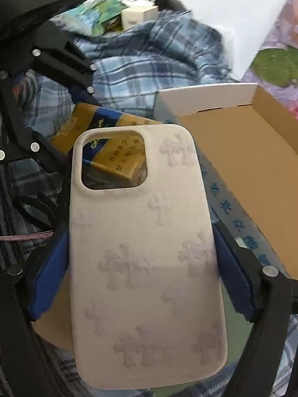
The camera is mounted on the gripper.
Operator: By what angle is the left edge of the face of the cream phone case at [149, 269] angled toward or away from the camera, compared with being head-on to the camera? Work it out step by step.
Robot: Normal (right, down, forward): (0.04, -0.36, -0.93)
Result: 2° toward the camera
